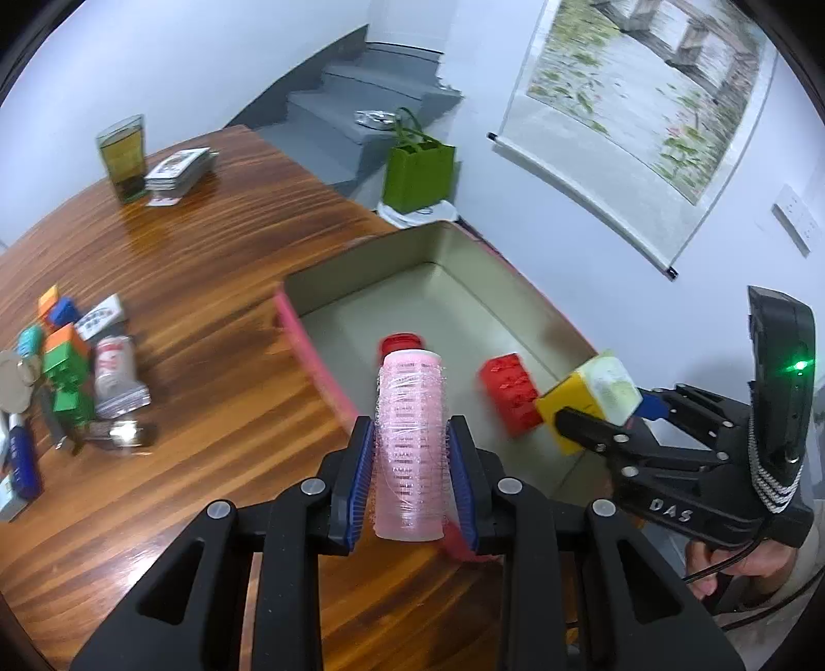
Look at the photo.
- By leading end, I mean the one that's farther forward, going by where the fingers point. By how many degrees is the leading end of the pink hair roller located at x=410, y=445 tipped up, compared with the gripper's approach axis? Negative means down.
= 49
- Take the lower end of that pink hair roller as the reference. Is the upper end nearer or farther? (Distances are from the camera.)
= farther
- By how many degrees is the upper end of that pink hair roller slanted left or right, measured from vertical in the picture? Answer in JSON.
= {"direction": "left", "degrees": 1}
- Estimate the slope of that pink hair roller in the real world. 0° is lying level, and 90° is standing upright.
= 8°
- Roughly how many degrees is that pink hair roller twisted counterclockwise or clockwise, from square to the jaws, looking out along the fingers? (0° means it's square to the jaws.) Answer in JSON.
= {"direction": "counterclockwise", "degrees": 1}
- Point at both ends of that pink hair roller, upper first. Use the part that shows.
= x=409, y=349 and x=410, y=541
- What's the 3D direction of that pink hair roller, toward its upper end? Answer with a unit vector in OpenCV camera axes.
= [-0.02, -0.88, 0.47]
